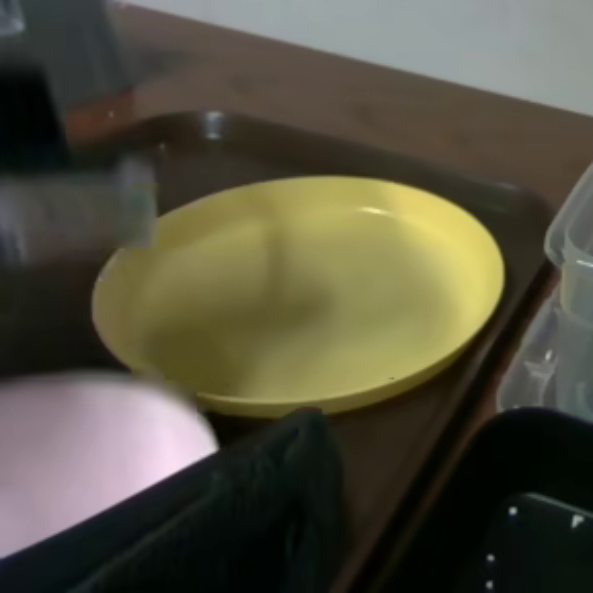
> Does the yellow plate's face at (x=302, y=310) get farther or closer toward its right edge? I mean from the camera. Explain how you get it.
Normal (right, down, forward): (-0.11, -0.77, -0.63)
Result: closer
